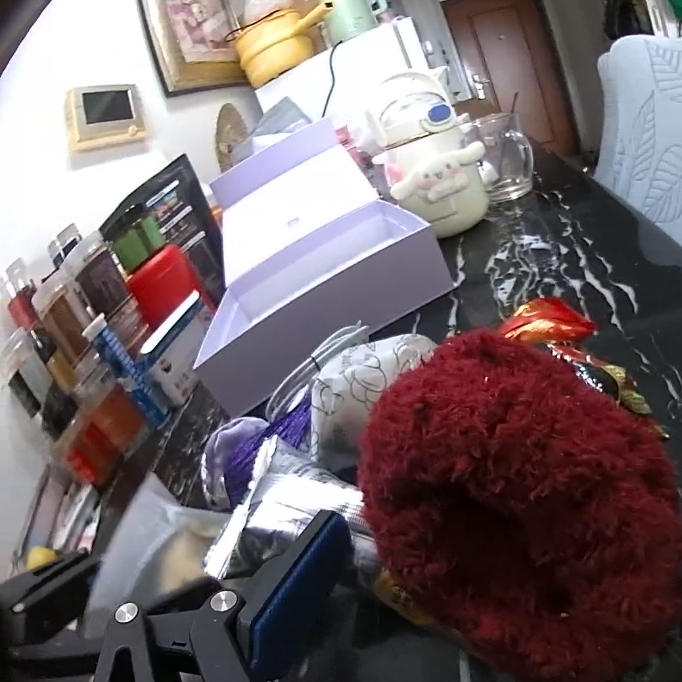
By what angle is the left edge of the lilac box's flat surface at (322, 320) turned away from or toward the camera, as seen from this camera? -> 3° toward the camera
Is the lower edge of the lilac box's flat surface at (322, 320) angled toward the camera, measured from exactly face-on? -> no
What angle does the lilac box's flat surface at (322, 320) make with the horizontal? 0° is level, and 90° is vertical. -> 88°
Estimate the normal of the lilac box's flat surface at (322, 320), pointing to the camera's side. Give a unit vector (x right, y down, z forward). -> (0.10, 0.38, -0.92)
